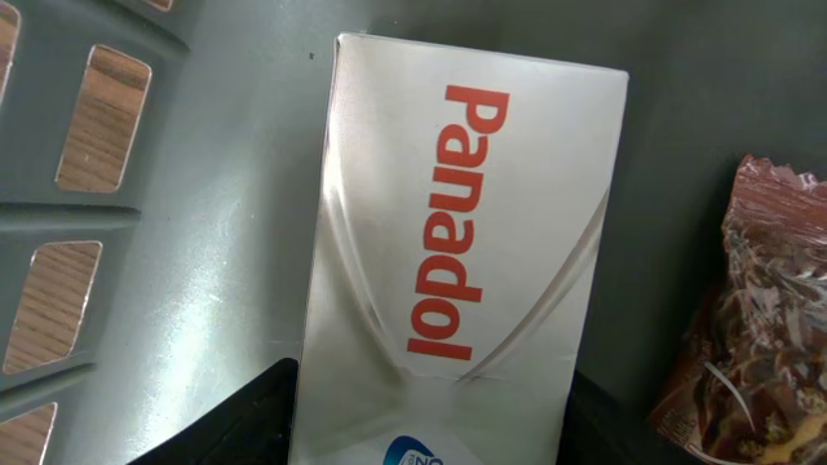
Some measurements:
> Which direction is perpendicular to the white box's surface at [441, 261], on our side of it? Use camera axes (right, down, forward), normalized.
(-0.02, 0.08, -1.00)
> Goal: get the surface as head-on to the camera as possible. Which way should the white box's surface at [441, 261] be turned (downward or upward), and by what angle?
turn it 9 deg up
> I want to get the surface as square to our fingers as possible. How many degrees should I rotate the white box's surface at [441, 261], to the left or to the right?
0 deg
